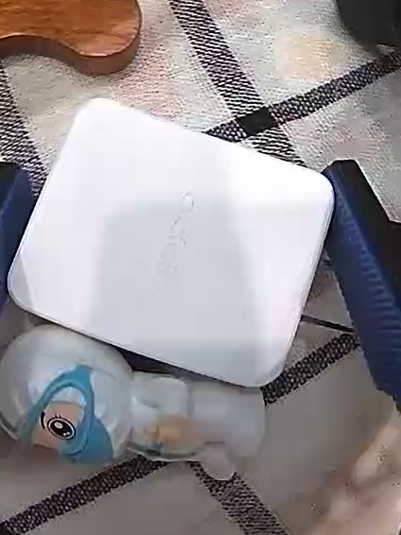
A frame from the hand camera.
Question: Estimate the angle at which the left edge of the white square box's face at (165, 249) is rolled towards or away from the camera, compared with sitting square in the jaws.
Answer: 2 degrees towards

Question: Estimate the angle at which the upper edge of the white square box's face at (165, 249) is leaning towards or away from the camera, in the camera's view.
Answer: 2 degrees away

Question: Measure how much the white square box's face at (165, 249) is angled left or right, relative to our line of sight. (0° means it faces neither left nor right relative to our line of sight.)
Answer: 2 degrees right

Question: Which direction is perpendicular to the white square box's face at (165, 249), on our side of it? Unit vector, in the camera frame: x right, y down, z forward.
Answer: x=0.10, y=0.00, z=-1.00

